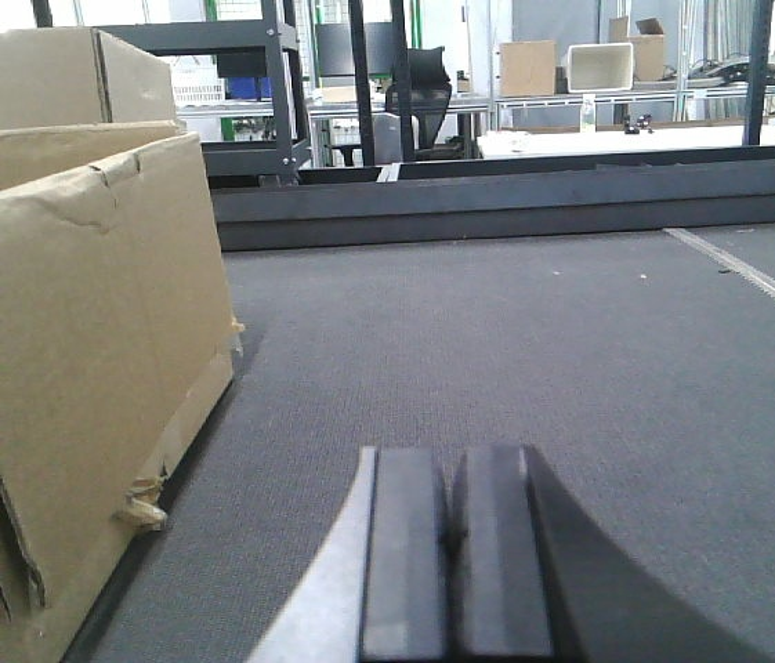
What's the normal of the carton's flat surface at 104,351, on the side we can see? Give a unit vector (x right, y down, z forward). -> (1.00, -0.05, -0.06)
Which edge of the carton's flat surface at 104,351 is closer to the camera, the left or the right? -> Left.
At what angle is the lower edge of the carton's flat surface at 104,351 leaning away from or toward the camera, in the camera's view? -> 5 degrees toward.
